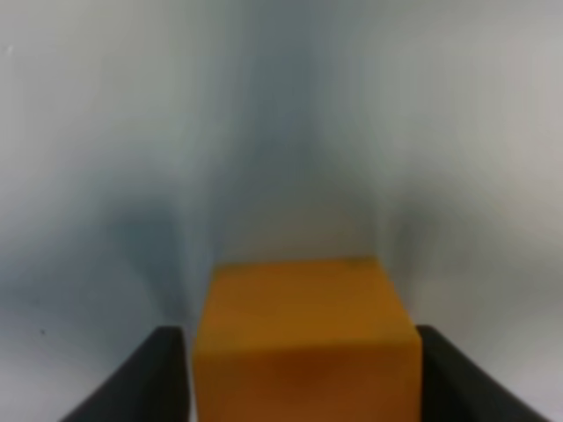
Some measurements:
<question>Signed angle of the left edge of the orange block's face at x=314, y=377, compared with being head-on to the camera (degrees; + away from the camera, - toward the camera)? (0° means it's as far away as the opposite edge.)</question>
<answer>-8</answer>
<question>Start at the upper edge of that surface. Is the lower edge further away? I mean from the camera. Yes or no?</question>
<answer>Yes.</answer>
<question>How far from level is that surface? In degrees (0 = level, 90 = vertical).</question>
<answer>10 degrees.</answer>
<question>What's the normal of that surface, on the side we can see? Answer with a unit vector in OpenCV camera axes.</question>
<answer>x=0.07, y=0.12, z=-0.99</answer>
